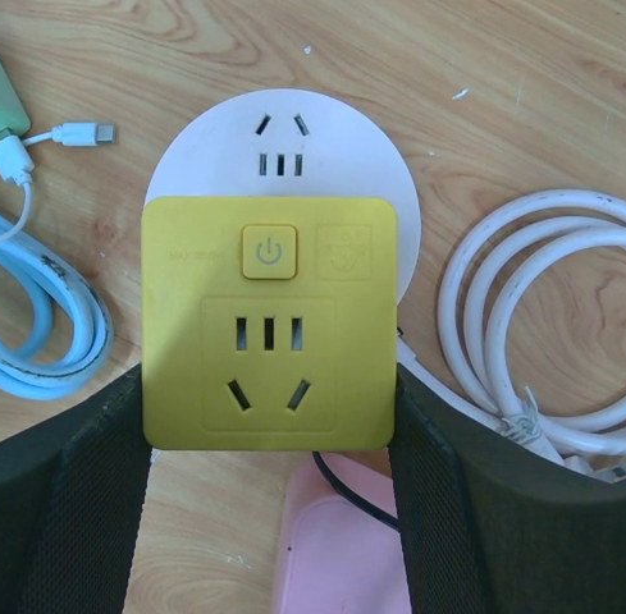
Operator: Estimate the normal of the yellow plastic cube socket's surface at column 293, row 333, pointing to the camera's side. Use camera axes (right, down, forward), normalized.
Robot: (0.02, 0.06, -1.00)
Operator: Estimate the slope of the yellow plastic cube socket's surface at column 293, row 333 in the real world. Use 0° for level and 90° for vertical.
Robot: 4 deg
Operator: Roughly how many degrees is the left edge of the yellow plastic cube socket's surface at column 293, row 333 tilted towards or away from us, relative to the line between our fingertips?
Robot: 0 deg
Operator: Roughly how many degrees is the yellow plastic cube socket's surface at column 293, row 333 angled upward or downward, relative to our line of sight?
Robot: 6 deg down
